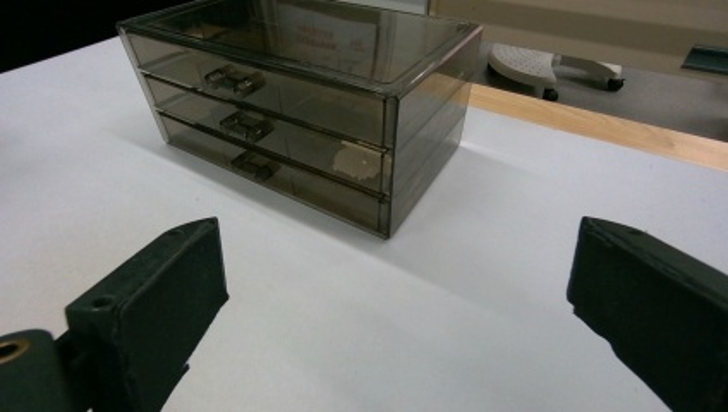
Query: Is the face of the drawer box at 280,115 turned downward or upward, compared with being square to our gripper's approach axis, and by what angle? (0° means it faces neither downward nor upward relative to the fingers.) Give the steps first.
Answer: Normal (right, down, forward): (-0.52, 0.57, -0.64)
Fingers: (-0.01, -0.31, 0.95)
Result: downward by 24°
